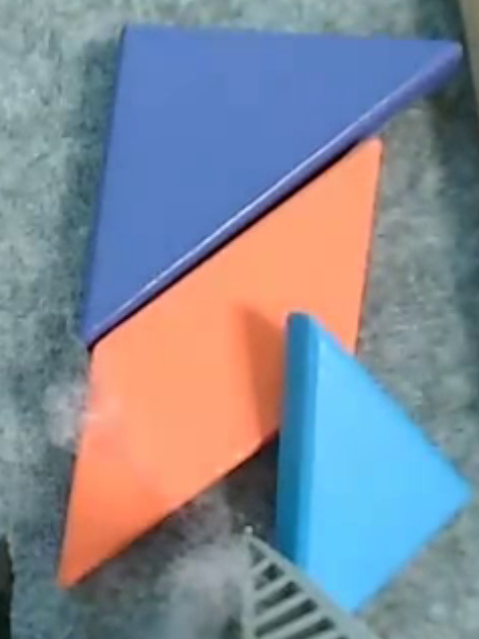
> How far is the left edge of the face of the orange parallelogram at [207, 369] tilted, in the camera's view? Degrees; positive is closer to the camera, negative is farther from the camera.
2
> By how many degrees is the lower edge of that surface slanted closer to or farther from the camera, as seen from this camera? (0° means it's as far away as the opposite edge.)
closer to the camera by 7°
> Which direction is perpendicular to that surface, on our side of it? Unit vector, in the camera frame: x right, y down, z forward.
[0.06, -0.18, -0.98]
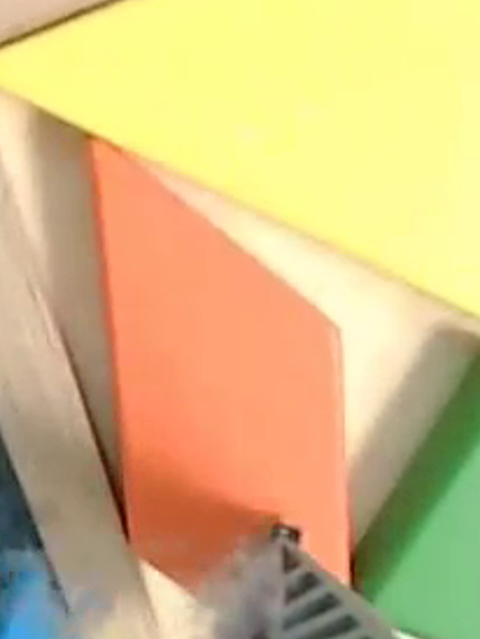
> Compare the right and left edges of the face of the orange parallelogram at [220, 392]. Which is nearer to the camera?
the left edge
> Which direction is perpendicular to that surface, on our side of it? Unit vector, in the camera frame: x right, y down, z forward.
[0.18, 0.25, -0.95]
